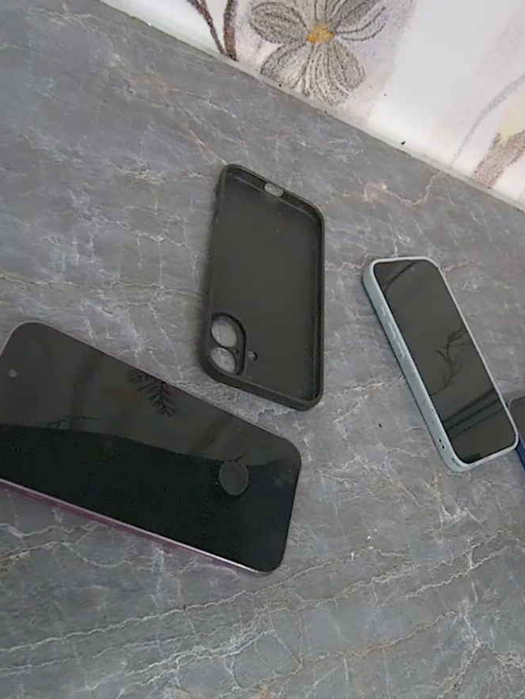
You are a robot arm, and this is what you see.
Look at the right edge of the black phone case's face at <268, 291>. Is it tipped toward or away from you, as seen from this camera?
away
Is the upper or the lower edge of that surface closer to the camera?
lower
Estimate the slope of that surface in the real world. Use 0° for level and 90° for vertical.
1°
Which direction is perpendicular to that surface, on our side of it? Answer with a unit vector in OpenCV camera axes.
x=0.41, y=-0.52, z=-0.75
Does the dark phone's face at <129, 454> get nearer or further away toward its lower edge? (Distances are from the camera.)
nearer
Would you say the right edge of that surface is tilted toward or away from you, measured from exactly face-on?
away
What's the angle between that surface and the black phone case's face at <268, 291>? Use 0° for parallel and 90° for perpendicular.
3°
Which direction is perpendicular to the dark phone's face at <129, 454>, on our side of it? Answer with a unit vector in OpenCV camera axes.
x=0.43, y=-0.48, z=-0.77
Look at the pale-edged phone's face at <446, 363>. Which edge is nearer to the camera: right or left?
left
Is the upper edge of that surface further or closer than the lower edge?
further
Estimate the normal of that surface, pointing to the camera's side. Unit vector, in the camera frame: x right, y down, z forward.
x=0.42, y=-0.51, z=-0.75
